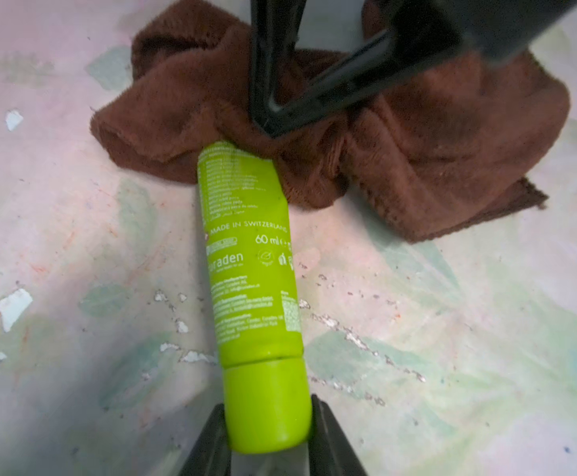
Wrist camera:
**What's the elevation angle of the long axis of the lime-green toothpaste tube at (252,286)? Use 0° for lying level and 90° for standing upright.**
1°

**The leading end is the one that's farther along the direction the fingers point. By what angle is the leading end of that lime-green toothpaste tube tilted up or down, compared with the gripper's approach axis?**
47° up

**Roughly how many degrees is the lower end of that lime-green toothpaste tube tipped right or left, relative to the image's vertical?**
7° right

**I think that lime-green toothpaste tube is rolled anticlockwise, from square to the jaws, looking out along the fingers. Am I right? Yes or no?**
Yes

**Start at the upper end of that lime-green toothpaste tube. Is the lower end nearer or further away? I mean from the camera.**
Nearer

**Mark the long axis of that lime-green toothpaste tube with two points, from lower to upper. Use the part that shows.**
(273,451) and (234,140)

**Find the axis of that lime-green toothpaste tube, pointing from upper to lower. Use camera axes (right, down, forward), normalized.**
x=0.17, y=0.94, z=-0.31

